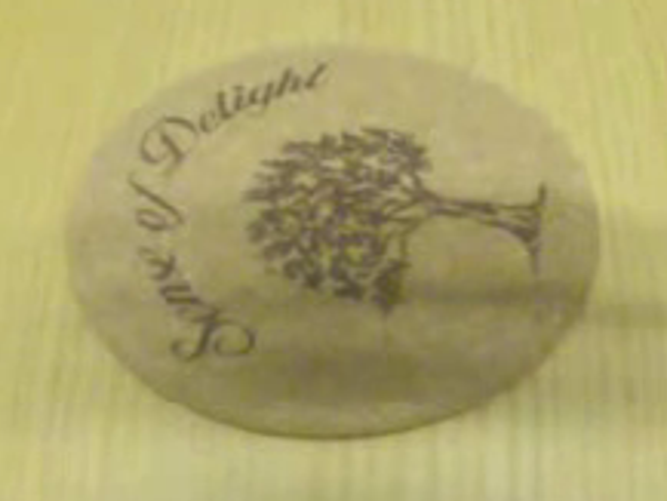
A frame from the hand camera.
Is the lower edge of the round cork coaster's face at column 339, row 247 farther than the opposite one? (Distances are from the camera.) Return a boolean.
False

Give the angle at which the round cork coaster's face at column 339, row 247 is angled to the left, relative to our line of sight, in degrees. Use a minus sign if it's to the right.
2

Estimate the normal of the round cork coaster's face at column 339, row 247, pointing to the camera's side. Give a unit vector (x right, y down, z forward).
x=-0.03, y=-0.54, z=-0.84

